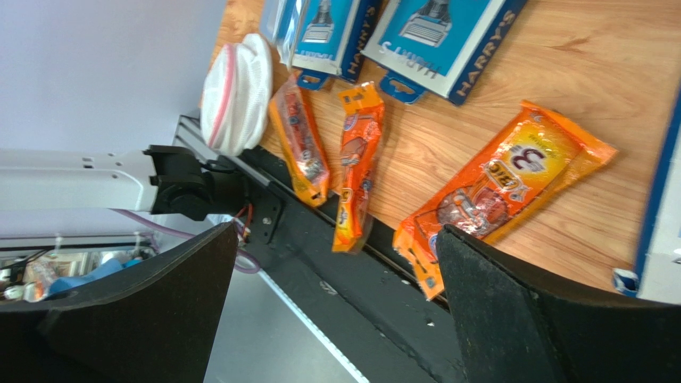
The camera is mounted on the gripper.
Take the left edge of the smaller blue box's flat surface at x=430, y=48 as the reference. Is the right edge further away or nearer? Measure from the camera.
nearer

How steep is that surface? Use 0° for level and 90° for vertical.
1°

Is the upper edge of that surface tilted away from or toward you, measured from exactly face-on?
away from me

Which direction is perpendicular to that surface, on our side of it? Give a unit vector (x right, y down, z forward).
[-0.65, -0.10, -0.75]

